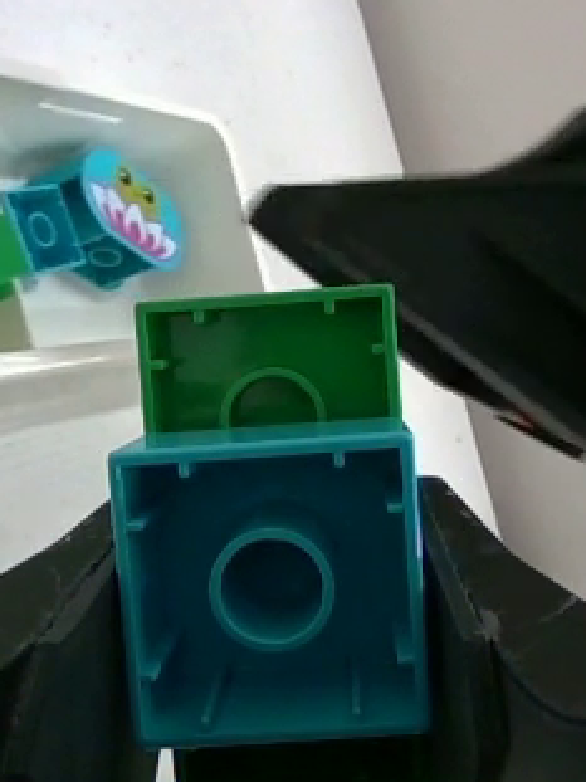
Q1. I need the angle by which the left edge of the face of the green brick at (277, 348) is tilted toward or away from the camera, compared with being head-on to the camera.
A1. Away from the camera by 1 degree.

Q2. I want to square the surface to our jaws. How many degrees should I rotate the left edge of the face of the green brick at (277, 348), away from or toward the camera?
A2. Turn it away from the camera by 4 degrees.

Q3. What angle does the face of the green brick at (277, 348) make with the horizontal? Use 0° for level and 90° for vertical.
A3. 62 degrees.

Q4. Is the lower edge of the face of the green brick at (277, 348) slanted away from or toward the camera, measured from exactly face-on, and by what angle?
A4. Toward the camera by 3 degrees.

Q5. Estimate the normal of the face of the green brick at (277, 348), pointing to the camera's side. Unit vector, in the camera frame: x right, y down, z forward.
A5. [0.00, 0.00, -1.00]

